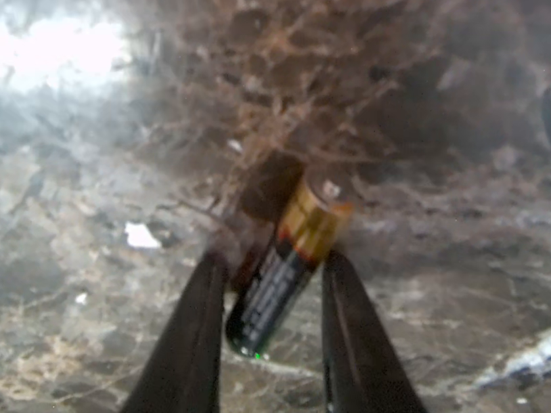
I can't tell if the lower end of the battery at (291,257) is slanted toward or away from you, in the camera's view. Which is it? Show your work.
Ends: lower (235,349); upper (340,176)
Axis, upper to lower (right, down, forward): (-0.44, 0.67, 0.59)
Result: Away
